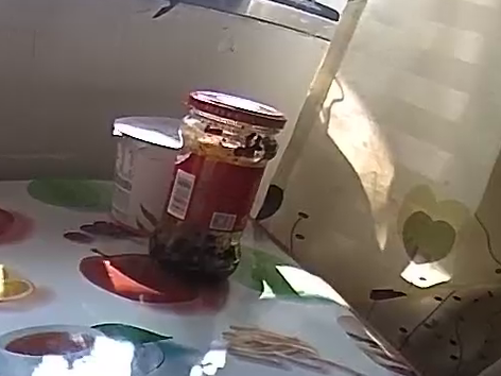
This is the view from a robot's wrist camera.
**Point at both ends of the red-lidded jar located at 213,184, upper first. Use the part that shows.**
236,95 and 191,275

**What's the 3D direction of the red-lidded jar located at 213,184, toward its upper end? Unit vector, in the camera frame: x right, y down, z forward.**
[0.25, -0.94, -0.23]

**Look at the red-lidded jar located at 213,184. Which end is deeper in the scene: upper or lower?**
The lower end

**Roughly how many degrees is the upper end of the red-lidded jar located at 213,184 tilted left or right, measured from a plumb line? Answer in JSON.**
{"direction": "left", "degrees": 3}

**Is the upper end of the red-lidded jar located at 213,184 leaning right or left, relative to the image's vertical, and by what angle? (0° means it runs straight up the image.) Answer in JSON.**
{"direction": "right", "degrees": 14}

